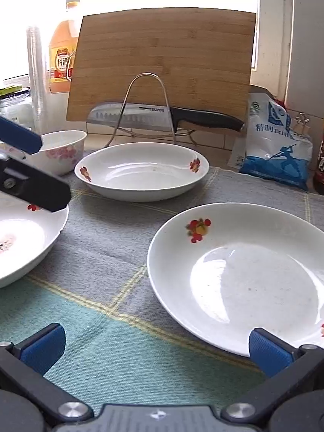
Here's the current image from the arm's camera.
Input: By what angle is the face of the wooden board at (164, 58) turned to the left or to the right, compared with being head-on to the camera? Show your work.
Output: Normal (right, down, forward): [-0.31, 0.20, -0.93]
Result: Left by 18°.
